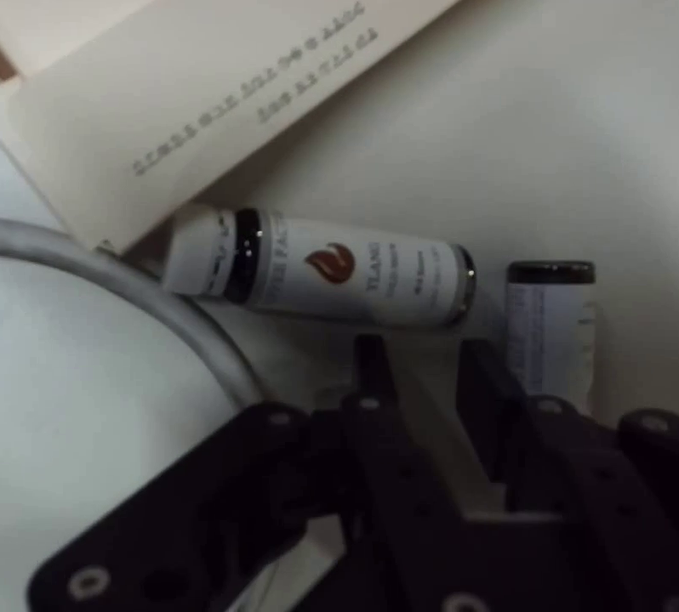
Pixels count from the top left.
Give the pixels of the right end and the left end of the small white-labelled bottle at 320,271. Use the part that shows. 474,294 and 166,249
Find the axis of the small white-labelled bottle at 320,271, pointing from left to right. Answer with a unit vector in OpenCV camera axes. [0.90, 0.11, 0.42]
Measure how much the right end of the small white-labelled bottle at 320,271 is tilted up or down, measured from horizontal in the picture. 8° down.
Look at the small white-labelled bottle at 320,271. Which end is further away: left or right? The right end.
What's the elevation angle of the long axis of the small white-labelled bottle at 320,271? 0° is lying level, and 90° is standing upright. 2°.
